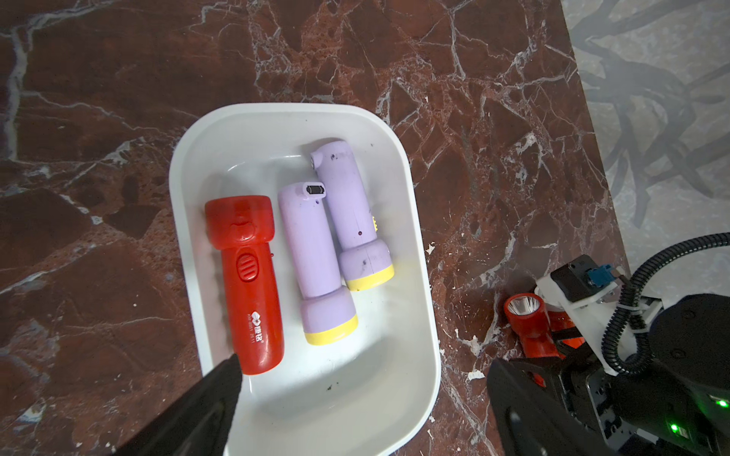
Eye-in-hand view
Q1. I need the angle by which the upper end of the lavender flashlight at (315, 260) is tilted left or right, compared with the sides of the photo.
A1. Left by 15°

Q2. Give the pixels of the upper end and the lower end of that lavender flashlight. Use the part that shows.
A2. (295, 183) and (337, 340)

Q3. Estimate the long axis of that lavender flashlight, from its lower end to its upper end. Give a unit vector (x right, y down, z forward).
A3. (-0.28, -0.96, 0.02)

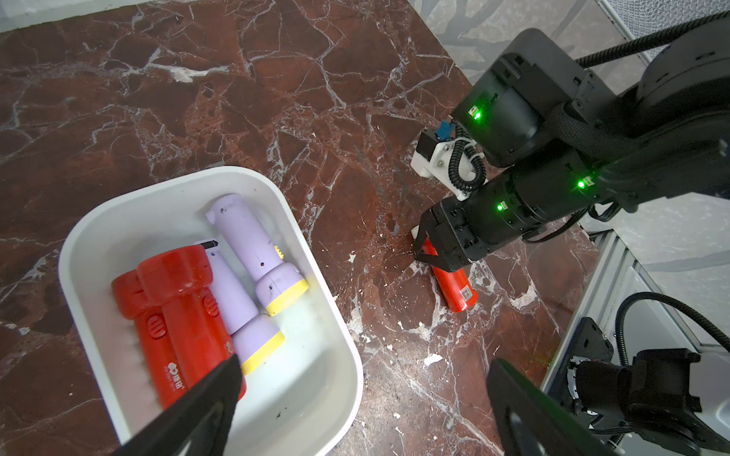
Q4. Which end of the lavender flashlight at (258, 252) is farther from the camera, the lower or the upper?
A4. Upper

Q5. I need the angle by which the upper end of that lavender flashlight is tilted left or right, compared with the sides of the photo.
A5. Left by 33°

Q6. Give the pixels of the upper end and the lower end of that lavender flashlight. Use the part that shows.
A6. (222, 197) and (291, 303)

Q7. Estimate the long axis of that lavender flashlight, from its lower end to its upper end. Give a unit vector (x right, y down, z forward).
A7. (-0.61, -0.78, 0.13)

